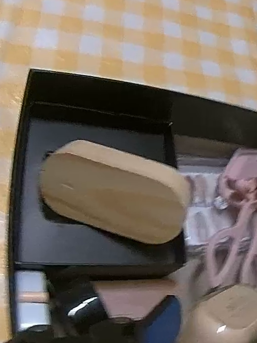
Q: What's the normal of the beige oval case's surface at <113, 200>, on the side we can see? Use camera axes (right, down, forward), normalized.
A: [-0.24, 0.33, -0.91]
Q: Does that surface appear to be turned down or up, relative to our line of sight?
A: down
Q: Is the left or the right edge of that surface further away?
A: left
